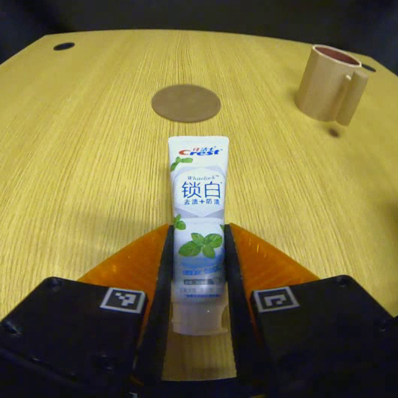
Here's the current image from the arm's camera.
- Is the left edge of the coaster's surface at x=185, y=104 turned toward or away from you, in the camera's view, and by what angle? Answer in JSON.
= {"direction": "toward", "degrees": 1}
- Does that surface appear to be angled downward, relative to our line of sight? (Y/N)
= N
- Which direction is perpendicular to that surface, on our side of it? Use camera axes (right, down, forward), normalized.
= [0.04, -0.50, -0.87]
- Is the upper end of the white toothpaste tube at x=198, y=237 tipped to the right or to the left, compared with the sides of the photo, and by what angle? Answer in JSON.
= {"direction": "none", "degrees": 0}
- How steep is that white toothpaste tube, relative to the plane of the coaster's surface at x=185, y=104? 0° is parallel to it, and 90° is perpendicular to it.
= 22 degrees
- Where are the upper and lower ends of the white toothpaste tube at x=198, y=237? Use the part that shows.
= x=198, y=136 and x=198, y=335
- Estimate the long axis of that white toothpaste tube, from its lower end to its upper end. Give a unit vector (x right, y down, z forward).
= [0.00, -0.99, 0.14]
